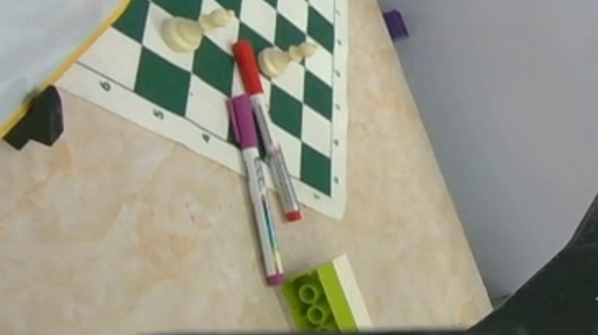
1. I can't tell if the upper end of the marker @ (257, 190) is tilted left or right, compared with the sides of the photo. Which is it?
Left
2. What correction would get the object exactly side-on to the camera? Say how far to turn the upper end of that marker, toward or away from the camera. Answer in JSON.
{"turn": "toward", "degrees": 11}
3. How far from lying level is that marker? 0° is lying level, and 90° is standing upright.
1 degree
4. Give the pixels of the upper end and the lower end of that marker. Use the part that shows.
(238, 95) and (275, 285)
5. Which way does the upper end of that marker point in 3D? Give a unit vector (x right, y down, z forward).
x=-0.19, y=-0.96, z=0.21
